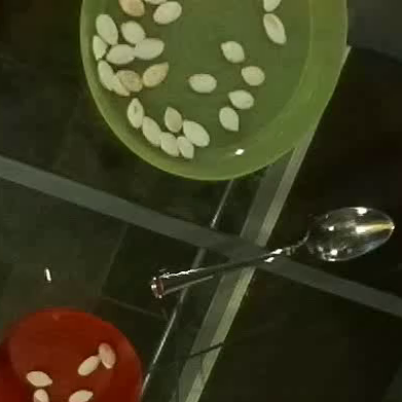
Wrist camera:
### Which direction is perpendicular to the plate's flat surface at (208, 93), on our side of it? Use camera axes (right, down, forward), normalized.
(0.23, 0.21, -0.95)

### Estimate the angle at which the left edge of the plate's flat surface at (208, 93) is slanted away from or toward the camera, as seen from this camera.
14 degrees toward

